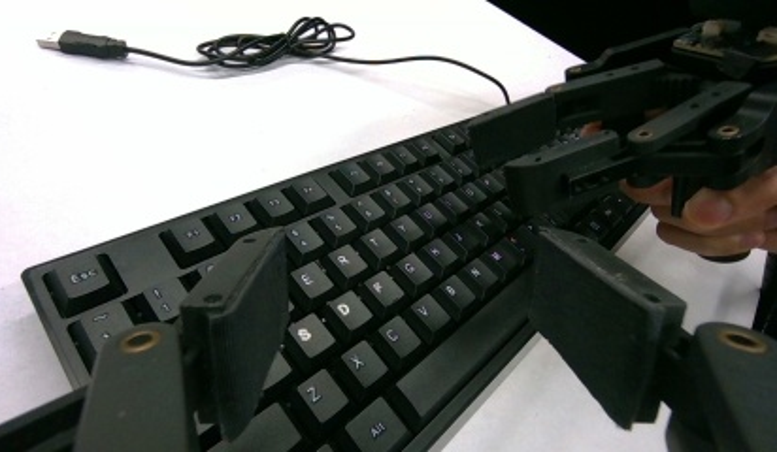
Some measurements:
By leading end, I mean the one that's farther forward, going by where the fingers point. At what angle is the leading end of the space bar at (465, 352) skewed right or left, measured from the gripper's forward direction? 45° right
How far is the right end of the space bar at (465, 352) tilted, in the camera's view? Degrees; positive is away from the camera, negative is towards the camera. 40
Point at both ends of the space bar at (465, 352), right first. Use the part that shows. (528, 291) and (401, 415)
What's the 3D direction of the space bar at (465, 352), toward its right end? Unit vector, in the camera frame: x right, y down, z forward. (0.68, -0.36, 0.64)
